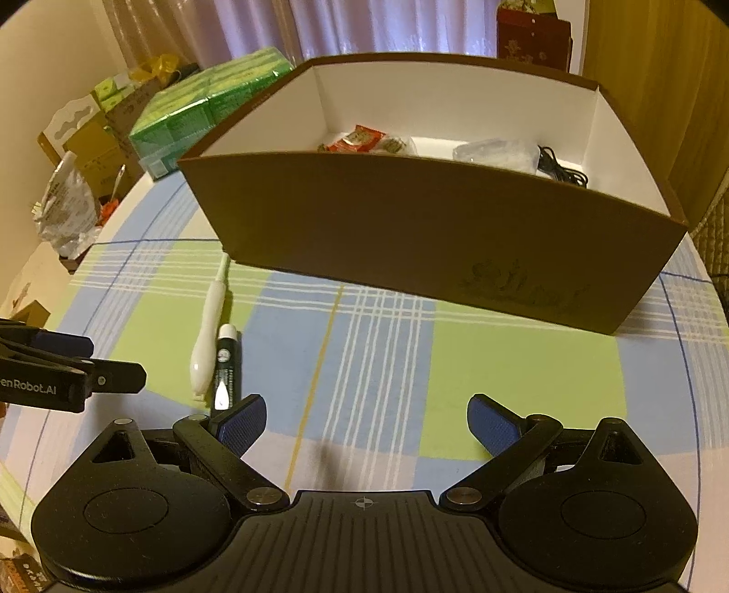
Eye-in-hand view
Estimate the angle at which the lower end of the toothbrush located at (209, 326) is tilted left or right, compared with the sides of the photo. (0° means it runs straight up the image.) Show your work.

Ends: lower (197, 400); upper (226, 253)
Result: left by 11°

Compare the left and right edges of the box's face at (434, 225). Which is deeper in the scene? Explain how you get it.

Normal (right, down, forward): x=-0.32, y=0.79, z=-0.53
Result: left

